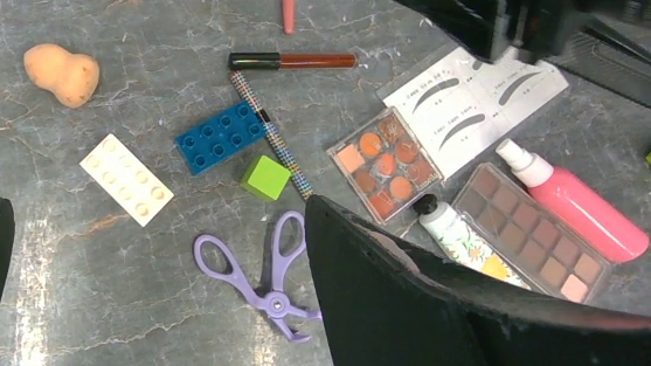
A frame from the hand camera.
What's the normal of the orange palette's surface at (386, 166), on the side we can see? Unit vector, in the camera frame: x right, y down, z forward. (0.40, -0.10, -0.91)
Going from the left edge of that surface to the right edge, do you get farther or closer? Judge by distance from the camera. Farther.
